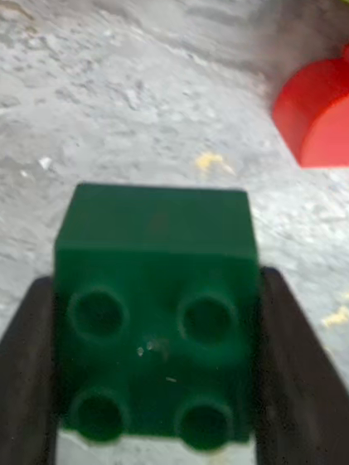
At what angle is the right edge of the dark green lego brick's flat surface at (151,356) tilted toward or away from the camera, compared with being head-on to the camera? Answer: Toward by 4°
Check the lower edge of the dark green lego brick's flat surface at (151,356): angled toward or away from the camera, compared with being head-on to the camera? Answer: Away
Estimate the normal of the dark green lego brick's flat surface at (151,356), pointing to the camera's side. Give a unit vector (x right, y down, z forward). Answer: (-0.02, 0.42, -0.91)
